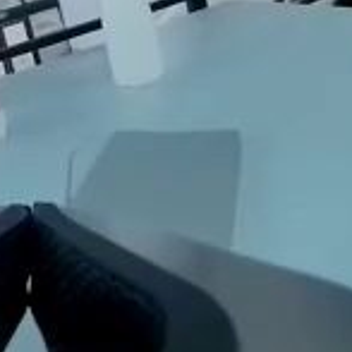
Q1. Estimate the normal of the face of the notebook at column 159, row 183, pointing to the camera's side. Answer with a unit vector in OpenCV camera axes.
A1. (-0.10, -0.79, -0.61)

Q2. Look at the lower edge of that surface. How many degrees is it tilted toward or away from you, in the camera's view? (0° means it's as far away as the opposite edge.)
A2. toward by 52 degrees

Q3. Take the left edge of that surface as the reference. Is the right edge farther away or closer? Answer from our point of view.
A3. closer

